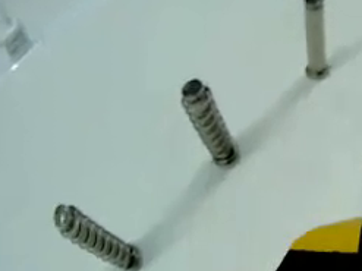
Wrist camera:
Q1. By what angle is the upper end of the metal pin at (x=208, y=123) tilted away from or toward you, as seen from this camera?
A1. 49 degrees toward

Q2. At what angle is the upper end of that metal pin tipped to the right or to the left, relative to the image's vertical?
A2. 27 degrees left

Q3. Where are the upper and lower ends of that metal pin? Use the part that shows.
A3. (x=189, y=81) and (x=230, y=164)

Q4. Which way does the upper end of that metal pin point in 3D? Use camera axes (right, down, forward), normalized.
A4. [-0.38, -0.57, -0.73]

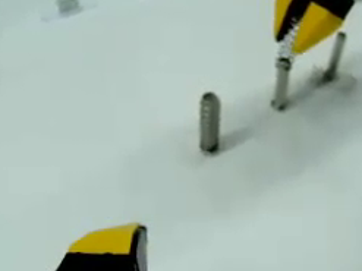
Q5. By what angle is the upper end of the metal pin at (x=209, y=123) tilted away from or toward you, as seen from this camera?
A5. 44 degrees toward

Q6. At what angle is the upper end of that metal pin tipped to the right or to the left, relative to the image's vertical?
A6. 1 degree right

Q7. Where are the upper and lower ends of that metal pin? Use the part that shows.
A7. (x=210, y=92) and (x=209, y=153)

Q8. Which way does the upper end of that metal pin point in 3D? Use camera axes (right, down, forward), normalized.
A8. [-0.05, -0.69, -0.72]

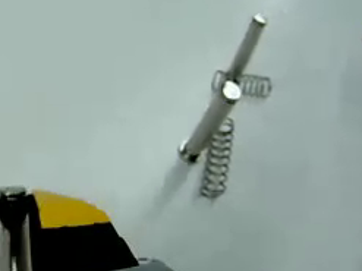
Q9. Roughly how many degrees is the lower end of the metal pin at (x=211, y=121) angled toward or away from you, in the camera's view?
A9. 46 degrees away

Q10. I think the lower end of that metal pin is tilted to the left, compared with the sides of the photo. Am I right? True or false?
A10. True

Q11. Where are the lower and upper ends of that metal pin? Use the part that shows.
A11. (x=184, y=158) and (x=235, y=83)

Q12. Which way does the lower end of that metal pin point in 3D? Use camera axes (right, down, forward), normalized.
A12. [-0.36, 0.54, 0.76]

